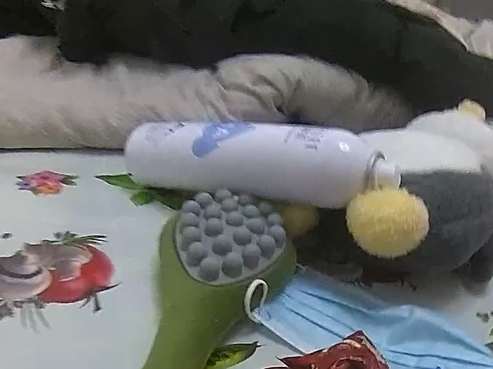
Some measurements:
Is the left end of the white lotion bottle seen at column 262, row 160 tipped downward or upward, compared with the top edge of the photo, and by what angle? 6° upward
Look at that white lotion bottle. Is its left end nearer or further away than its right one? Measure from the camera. further away
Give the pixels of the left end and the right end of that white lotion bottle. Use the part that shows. column 125, row 151 and column 399, row 179
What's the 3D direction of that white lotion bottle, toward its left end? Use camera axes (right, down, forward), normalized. [-0.86, -0.12, 0.50]
